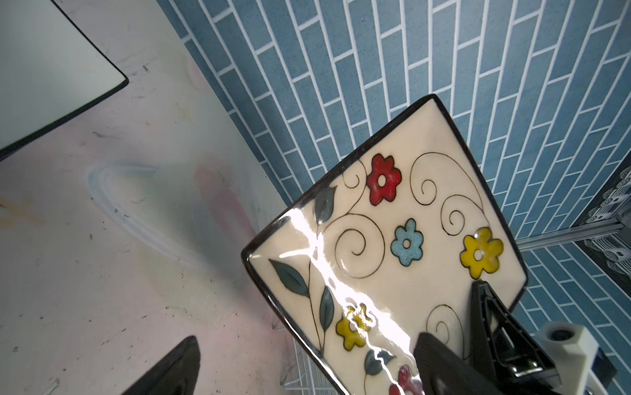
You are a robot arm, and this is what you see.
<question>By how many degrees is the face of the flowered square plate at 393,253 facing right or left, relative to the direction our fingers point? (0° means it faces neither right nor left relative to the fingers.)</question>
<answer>Right by 17 degrees</answer>
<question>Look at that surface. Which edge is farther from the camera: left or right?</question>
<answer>Right</answer>
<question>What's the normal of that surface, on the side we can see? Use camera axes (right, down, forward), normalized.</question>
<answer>[0.31, -0.09, -0.95]</answer>
